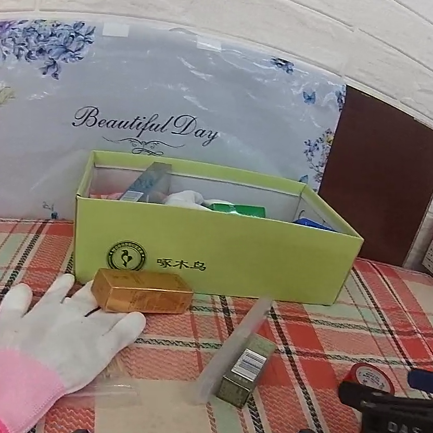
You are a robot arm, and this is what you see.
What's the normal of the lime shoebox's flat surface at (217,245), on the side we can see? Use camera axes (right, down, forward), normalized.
(0.19, 0.43, -0.88)
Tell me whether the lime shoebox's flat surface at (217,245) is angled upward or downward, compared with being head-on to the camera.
down
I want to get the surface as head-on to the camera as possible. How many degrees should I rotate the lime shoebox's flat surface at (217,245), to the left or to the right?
turn it left by 13 deg
